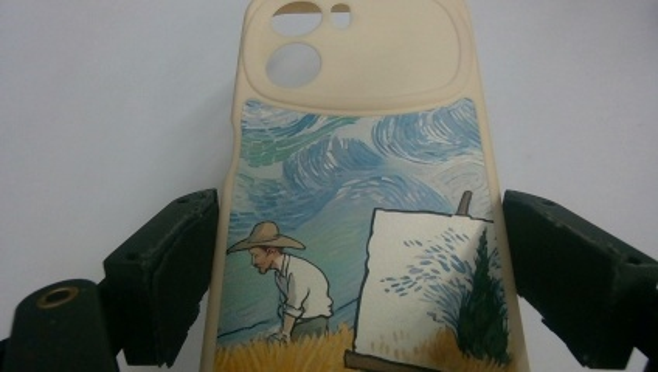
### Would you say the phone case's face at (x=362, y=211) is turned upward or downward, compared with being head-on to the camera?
upward

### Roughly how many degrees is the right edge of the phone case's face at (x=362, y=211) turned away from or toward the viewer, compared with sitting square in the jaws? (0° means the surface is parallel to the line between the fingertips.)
toward the viewer by 1°

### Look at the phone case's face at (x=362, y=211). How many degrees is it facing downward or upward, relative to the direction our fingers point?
upward by 38°

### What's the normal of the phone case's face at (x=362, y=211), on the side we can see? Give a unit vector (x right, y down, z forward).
x=-0.02, y=-0.34, z=-0.94

